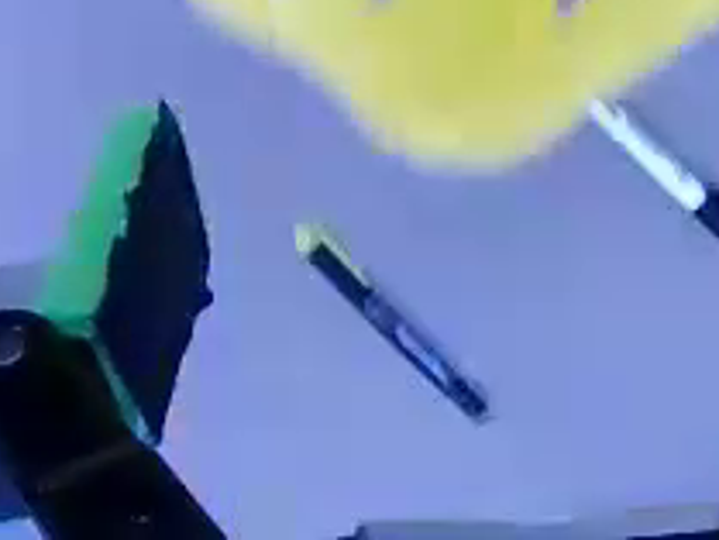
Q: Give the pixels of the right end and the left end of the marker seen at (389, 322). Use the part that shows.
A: (487, 414) and (294, 228)
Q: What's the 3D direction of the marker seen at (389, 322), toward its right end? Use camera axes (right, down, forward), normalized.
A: [0.65, 0.67, 0.37]
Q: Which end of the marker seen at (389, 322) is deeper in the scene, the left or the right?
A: the right end
